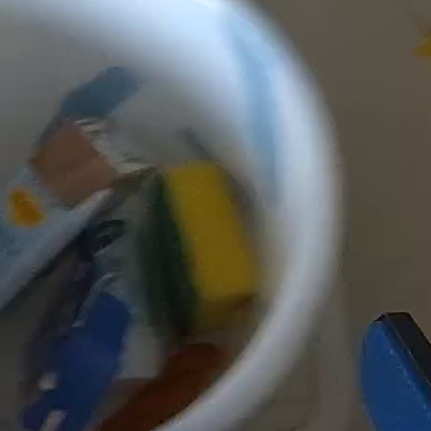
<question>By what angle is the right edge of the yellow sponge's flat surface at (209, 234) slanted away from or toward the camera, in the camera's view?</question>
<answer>Toward the camera by 1 degree</answer>
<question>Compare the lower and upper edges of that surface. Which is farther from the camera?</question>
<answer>The upper edge</answer>
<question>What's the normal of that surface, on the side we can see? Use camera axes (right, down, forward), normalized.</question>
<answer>x=-0.01, y=-0.27, z=-0.96</answer>
